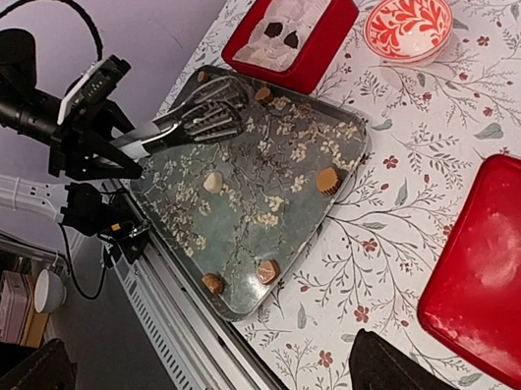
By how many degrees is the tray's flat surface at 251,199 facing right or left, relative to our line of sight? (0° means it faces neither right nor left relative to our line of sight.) left by 40 degrees
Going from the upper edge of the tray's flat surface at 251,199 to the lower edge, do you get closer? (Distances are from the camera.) yes
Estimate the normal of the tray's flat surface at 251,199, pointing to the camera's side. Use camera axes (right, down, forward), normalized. (-0.59, -0.32, -0.74)
